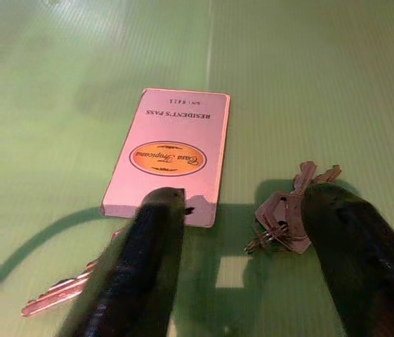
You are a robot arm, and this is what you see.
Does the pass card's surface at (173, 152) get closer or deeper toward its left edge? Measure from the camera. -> deeper
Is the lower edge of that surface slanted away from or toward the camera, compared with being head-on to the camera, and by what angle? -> toward by 35 degrees
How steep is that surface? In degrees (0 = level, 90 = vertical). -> 2 degrees
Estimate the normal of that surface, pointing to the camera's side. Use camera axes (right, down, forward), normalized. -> x=-0.07, y=-0.52, z=-0.85
